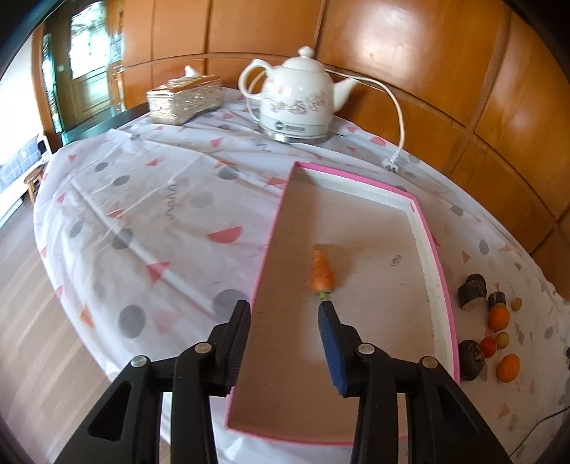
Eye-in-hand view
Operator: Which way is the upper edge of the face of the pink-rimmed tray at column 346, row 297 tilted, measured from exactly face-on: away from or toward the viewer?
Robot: away
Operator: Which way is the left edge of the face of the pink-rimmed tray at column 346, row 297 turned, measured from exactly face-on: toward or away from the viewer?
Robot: toward
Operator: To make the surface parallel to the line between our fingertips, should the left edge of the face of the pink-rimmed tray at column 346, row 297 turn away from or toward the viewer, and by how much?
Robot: turn it 7 deg away from the viewer
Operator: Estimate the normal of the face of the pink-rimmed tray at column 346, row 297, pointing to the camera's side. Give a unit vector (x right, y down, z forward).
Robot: [0.14, -0.66, -0.73]
